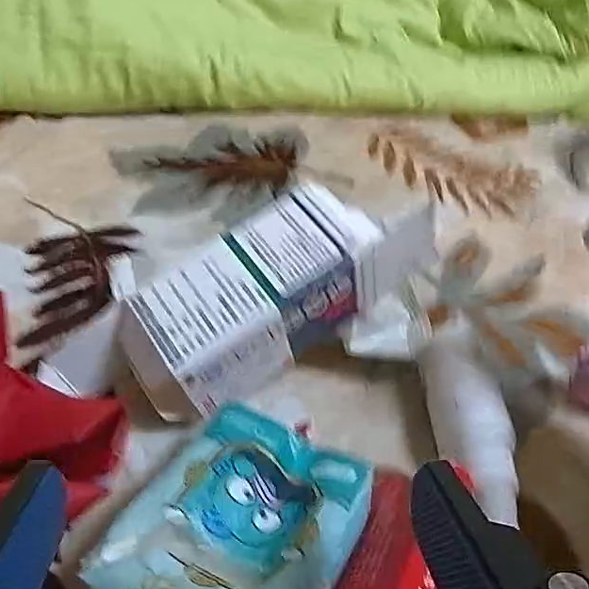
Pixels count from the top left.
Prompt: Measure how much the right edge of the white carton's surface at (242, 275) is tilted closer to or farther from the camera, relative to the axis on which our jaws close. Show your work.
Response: Normal (right, down, forward): [-0.04, -0.45, -0.89]
Line between the fingertips: [0.99, 0.01, 0.11]
Result: 8° closer.

